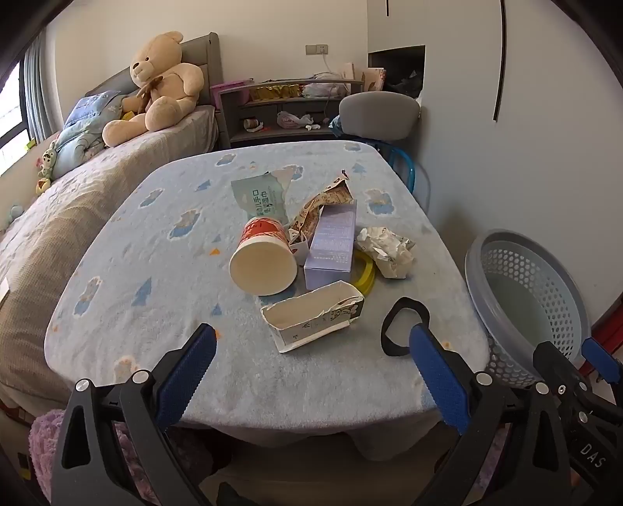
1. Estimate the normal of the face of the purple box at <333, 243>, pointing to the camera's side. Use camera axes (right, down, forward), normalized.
[-0.07, -0.78, -0.62]
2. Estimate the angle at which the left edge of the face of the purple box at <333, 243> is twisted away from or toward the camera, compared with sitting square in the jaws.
Away by 5 degrees
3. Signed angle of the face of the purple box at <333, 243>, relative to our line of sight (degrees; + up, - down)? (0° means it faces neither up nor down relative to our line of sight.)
53
